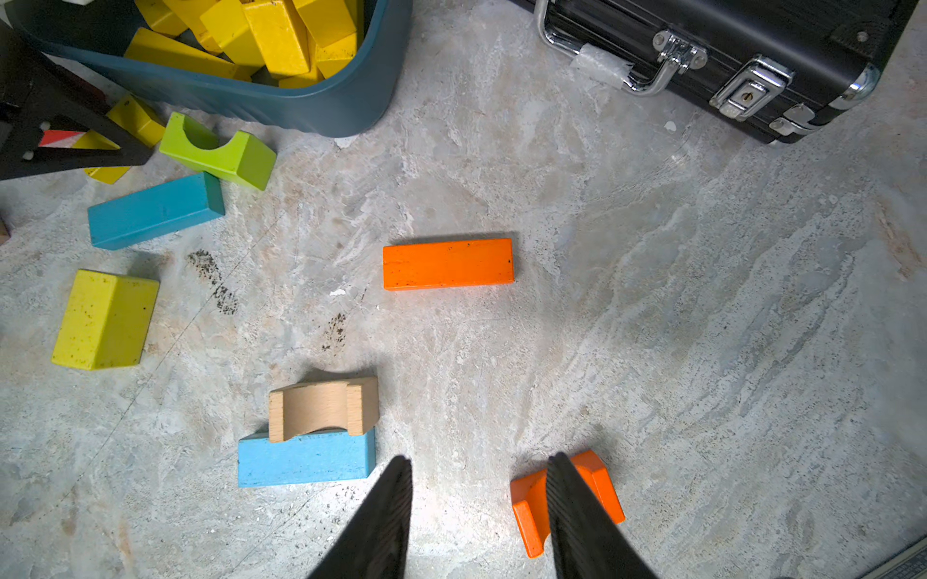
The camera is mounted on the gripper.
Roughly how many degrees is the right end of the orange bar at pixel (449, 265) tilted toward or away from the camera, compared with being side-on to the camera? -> 4 degrees toward the camera
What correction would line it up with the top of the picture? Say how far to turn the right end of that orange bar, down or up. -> turn it 4 degrees down
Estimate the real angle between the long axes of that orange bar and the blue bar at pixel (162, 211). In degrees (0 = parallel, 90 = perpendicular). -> 14 degrees
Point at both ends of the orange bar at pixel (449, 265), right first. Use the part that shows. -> (513, 260) and (383, 269)
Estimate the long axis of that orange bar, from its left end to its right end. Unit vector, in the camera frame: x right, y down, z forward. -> (1.00, -0.06, -0.03)
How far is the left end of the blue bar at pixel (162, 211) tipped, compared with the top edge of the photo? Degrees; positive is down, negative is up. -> 18
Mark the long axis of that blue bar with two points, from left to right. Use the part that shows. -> (85, 235) and (225, 191)
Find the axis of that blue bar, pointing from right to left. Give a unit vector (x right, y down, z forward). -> (-0.96, 0.29, 0.00)
